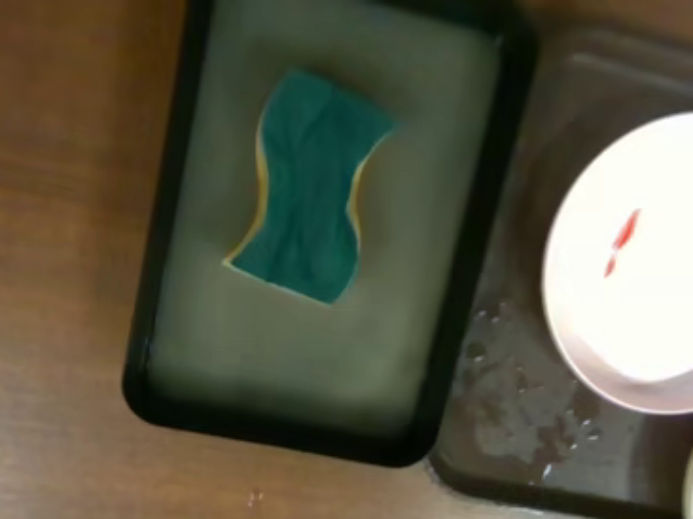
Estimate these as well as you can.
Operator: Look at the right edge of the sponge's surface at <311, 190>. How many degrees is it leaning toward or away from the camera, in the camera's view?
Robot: 4 degrees away.
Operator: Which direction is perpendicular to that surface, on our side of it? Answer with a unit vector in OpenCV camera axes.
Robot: (0.12, 0.05, -0.99)
